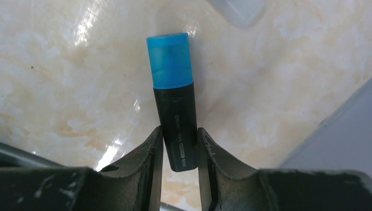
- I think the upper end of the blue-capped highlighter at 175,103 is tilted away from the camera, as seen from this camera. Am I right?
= nope
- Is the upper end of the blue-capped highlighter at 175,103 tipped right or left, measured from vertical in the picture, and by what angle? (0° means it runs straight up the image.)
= 7 degrees left
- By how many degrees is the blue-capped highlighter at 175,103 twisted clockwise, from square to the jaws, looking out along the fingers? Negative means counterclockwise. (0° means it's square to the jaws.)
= -6
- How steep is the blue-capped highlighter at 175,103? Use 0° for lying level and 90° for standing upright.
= 4 degrees
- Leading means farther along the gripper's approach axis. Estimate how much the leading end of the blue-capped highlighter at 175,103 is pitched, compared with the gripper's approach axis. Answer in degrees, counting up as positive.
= 63
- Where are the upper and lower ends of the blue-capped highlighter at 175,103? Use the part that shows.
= 167,34 and 183,171
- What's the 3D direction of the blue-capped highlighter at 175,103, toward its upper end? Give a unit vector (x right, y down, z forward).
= [-0.09, -0.92, -0.37]
